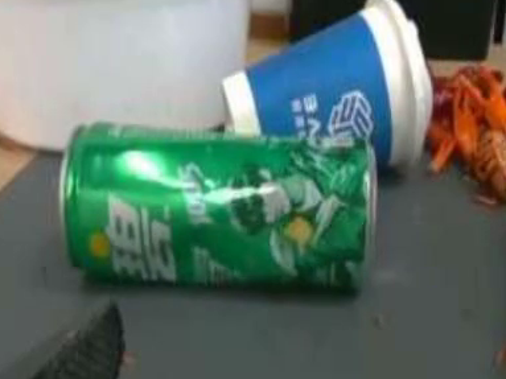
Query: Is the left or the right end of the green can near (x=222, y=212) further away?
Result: Left.
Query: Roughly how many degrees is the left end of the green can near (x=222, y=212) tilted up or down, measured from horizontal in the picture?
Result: Up by 5°.
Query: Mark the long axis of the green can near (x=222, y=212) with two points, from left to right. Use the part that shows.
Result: (x=59, y=199) and (x=375, y=225)
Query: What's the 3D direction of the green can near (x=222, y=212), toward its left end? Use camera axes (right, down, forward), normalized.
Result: x=-0.99, y=-0.06, z=0.09
